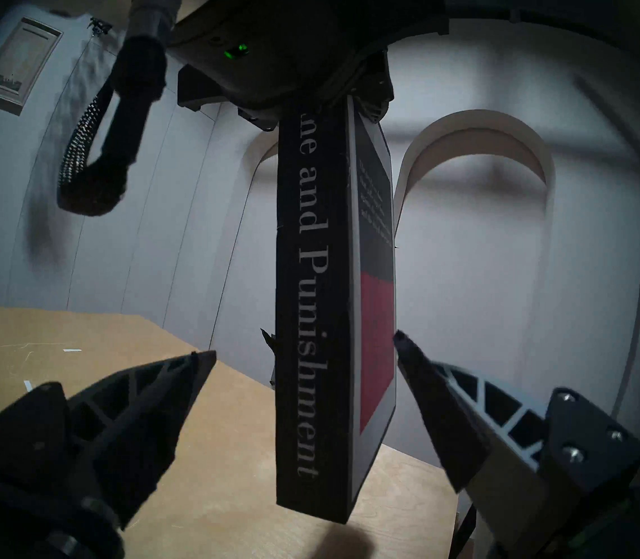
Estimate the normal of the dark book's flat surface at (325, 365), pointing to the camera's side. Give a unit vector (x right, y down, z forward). [-0.39, -0.07, -0.92]
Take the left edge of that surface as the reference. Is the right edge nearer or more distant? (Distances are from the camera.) Nearer.
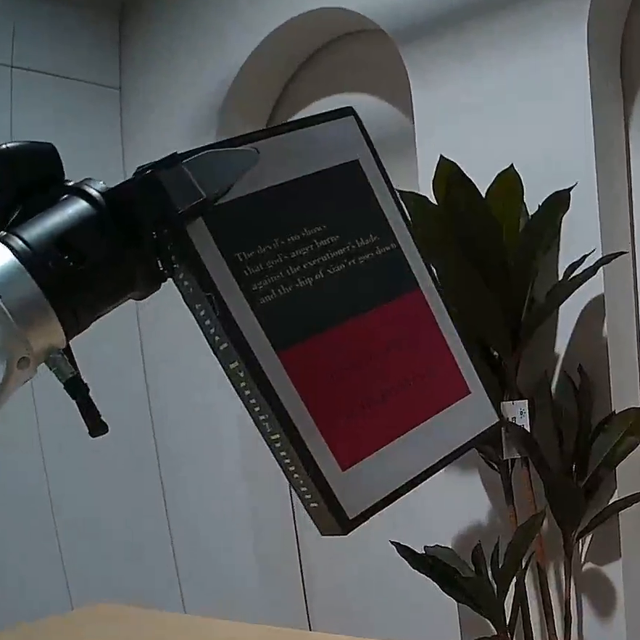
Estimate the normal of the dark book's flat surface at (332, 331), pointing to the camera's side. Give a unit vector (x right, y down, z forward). [0.40, -0.26, -0.88]
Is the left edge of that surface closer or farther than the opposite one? Closer.
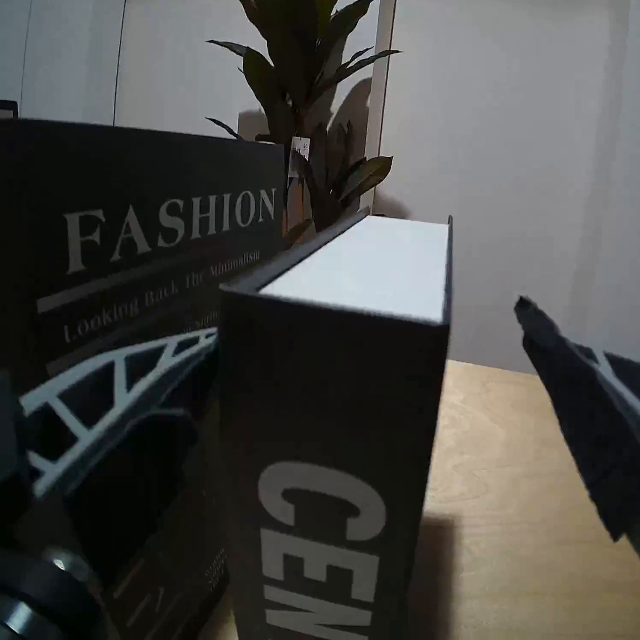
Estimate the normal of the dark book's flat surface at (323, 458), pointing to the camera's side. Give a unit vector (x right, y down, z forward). [-0.31, 0.36, -0.88]
